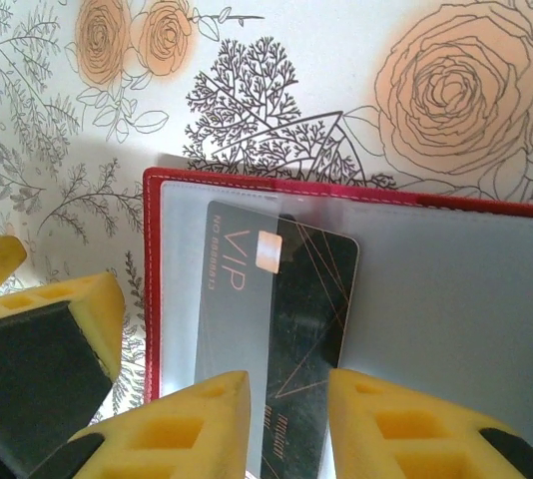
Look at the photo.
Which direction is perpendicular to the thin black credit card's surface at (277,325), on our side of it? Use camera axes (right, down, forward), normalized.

x=-0.63, y=0.08, z=-0.77

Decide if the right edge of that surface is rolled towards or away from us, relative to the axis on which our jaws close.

Towards us.

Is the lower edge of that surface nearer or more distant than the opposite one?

More distant.

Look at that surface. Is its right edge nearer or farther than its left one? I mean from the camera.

Nearer.

